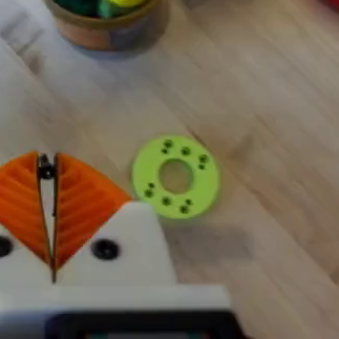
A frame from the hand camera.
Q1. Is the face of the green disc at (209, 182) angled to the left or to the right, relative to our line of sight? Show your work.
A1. Normal (right, down, forward): x=0.18, y=-0.12, z=-0.98
Result: to the right

